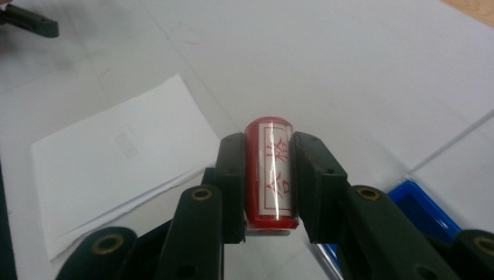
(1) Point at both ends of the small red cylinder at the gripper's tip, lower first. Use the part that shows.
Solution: (267, 230) and (267, 117)
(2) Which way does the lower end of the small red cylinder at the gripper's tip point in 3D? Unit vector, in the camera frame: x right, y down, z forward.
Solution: (-0.03, 0.92, -0.40)
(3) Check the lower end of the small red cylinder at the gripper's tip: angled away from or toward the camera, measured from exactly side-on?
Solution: toward
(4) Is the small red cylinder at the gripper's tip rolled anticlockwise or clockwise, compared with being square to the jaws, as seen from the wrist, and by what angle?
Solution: clockwise by 2°
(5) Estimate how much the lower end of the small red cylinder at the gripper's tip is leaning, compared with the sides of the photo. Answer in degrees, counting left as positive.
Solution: 0
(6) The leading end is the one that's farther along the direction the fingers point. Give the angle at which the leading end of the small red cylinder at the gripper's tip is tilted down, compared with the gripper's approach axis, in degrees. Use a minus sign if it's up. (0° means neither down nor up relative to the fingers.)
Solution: -49
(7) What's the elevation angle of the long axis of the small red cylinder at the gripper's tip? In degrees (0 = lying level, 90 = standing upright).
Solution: 6°
